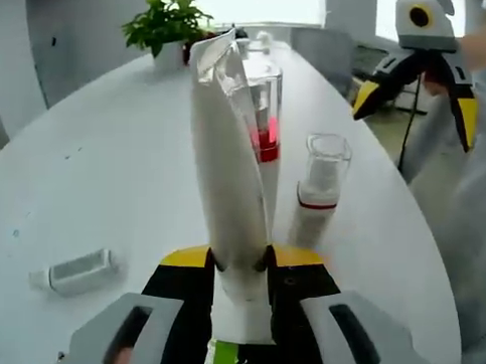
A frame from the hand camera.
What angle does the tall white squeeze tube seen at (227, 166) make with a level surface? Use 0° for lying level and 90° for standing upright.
74°
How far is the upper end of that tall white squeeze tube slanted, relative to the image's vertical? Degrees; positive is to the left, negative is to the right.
7
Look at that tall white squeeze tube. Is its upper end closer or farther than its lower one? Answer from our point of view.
closer
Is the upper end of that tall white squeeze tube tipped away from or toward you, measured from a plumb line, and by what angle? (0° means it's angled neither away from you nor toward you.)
away from me by 16°
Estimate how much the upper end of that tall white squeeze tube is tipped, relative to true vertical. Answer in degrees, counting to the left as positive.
1
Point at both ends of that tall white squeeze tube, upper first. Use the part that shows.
(213, 32) and (244, 300)
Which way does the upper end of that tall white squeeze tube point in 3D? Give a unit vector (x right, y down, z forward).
(-0.08, -0.88, -0.47)
